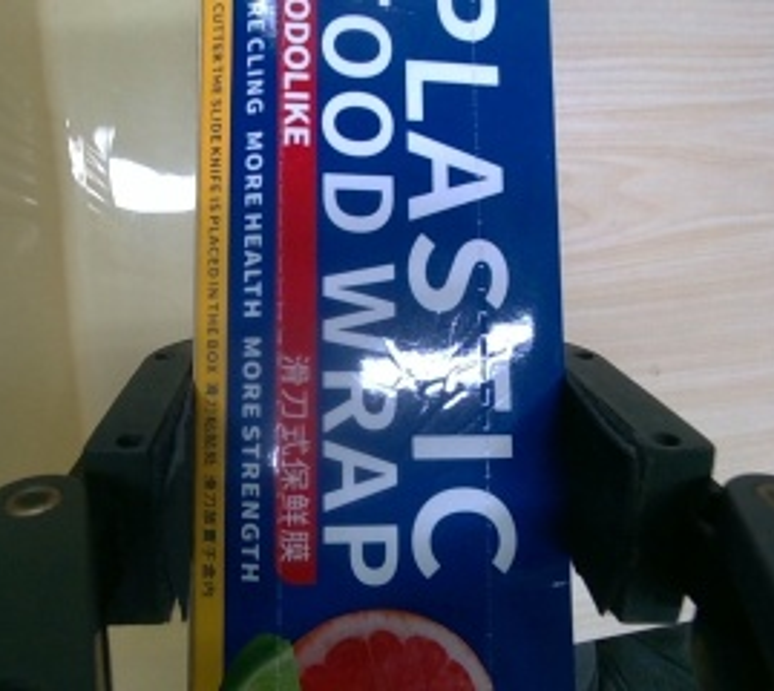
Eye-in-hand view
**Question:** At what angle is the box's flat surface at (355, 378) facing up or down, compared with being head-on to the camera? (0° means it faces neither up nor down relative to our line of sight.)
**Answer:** 3° up

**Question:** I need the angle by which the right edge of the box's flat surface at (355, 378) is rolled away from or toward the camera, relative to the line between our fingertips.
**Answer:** 5° away

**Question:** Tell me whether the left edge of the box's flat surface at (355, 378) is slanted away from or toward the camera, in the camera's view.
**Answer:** toward

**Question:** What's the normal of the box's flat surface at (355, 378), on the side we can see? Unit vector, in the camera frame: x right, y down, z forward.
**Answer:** [0.21, -0.11, -0.97]

